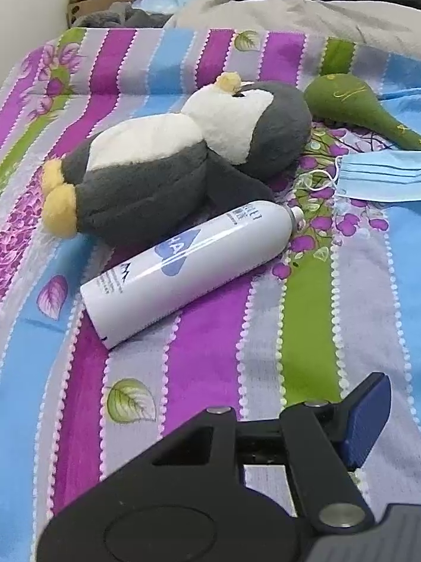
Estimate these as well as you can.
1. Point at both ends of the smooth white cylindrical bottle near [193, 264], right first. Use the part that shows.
[301, 212] and [91, 321]
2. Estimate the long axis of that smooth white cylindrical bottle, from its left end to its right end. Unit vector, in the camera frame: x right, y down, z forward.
[0.87, -0.43, 0.23]
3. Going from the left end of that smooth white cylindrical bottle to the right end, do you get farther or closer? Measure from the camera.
farther
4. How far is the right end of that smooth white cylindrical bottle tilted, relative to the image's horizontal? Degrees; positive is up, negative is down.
27
